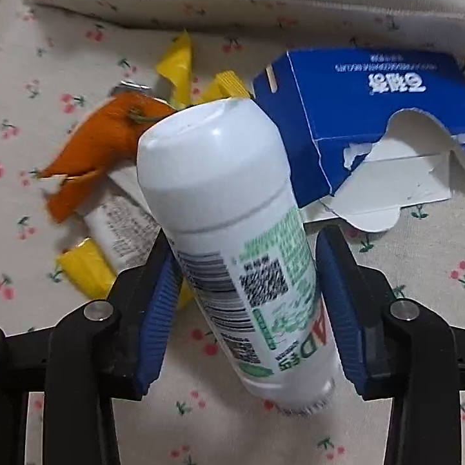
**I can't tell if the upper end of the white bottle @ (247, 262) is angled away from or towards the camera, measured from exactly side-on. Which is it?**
towards the camera

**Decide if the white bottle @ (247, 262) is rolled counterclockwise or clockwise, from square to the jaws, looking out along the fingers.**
counterclockwise

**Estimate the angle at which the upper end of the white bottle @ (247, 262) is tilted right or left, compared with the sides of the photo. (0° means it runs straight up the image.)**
22° left

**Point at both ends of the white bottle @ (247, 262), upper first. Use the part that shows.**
(189, 107) and (310, 412)

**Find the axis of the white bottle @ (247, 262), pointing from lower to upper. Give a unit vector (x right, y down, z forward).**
[-0.30, -0.79, -0.54]

